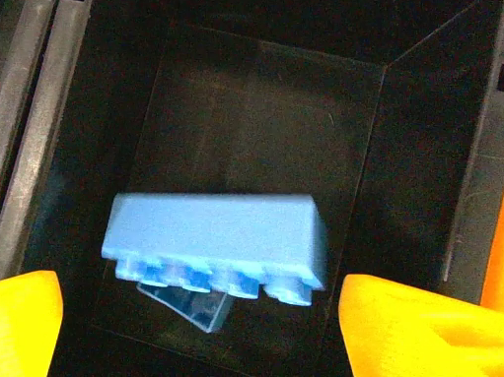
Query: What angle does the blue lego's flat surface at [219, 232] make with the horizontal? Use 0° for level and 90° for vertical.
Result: 28 degrees
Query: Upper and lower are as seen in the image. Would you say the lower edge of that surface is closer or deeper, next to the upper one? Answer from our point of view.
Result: closer
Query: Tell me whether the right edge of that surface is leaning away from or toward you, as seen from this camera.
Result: toward
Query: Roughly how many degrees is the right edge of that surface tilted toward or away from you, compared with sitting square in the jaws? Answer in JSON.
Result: {"direction": "toward", "degrees": 19}
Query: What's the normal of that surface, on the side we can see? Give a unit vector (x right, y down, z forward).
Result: [-0.21, -0.38, -0.90]
